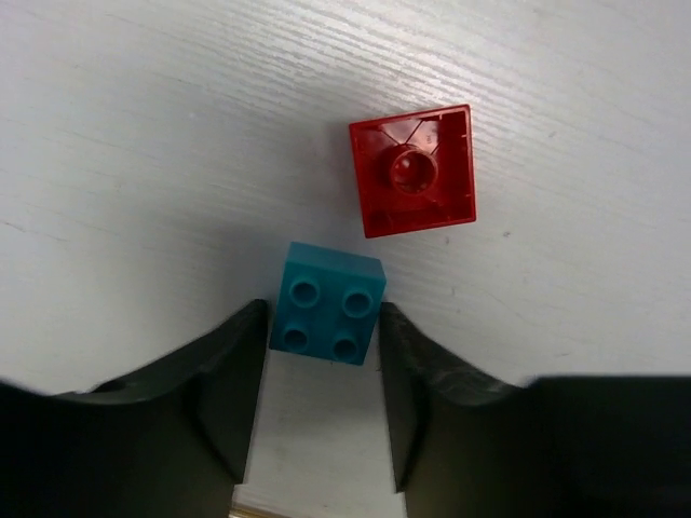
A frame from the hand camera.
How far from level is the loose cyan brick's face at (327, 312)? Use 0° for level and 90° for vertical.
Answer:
2 degrees
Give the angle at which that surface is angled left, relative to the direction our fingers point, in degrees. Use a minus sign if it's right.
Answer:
1
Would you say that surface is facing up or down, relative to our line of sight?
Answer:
Down
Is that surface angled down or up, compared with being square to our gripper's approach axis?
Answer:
Up
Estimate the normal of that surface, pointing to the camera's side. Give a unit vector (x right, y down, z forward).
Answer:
(-0.01, 0.30, -0.95)
